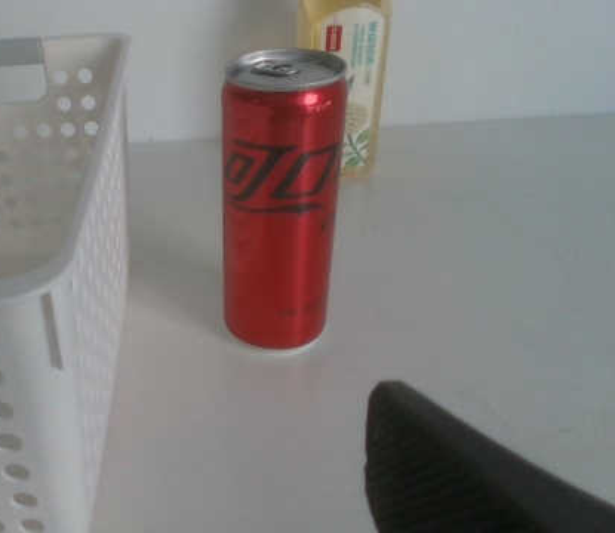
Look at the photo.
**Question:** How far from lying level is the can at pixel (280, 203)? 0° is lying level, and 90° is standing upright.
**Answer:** 88 degrees

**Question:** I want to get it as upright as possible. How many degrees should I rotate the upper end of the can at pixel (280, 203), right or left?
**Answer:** Turn it right by 1 degree

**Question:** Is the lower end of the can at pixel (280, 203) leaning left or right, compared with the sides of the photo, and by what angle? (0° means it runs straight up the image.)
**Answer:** Left by 1 degree

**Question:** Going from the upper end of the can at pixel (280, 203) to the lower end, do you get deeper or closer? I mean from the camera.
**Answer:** Deeper

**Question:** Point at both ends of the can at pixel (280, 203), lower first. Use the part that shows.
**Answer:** (277, 349) and (283, 50)

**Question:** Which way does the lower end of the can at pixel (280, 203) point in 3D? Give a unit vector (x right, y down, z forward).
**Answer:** x=-0.04, y=0.84, z=0.54

